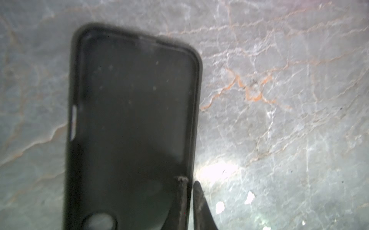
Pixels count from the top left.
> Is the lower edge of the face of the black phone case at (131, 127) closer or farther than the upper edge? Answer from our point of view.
Farther
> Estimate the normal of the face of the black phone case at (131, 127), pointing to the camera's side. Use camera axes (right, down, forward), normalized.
(0.22, 0.09, -0.97)
